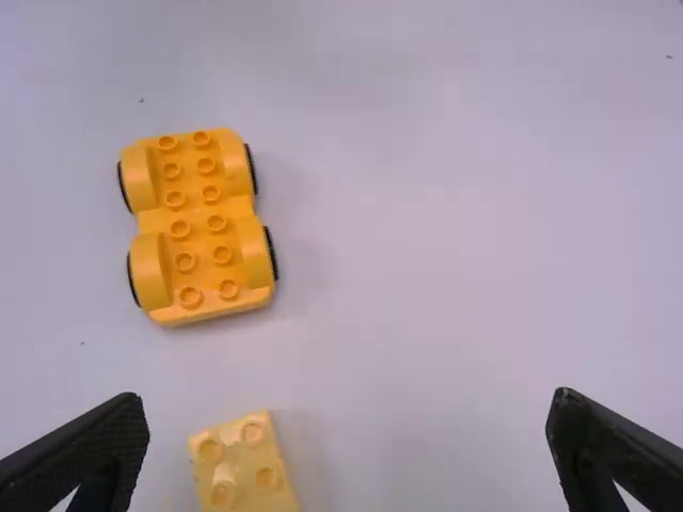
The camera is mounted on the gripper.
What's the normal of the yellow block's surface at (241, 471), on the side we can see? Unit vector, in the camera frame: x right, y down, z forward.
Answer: [0.22, -0.45, -0.87]
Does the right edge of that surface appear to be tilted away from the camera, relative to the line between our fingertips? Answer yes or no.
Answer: yes
